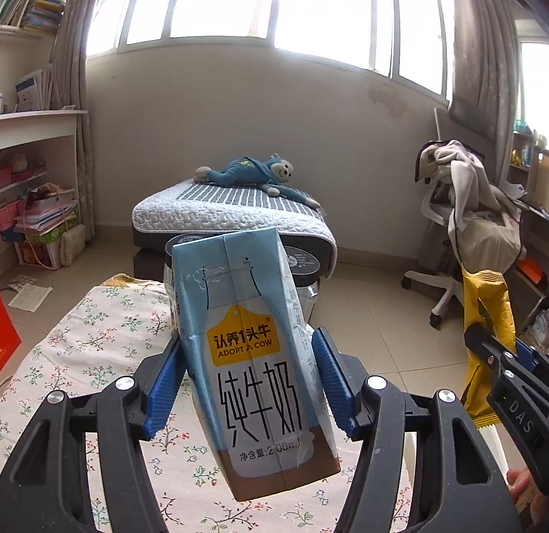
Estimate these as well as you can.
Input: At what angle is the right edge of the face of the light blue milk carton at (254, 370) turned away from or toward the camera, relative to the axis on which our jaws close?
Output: Away by 2 degrees.
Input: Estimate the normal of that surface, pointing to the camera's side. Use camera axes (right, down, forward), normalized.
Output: [0.13, -0.36, -0.93]
